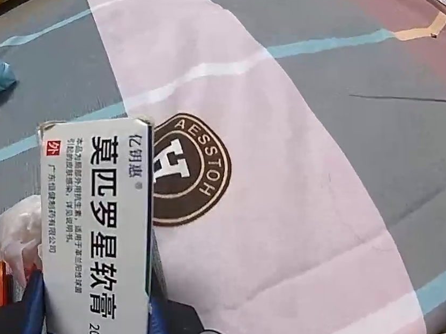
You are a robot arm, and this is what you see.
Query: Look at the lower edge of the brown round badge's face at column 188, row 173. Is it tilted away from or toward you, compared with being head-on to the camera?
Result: Toward
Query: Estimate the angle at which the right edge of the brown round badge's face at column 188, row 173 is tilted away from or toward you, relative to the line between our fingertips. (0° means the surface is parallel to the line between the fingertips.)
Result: 19° toward
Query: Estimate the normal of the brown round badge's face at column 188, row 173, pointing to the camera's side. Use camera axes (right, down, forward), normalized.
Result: (0.00, -0.58, -0.82)
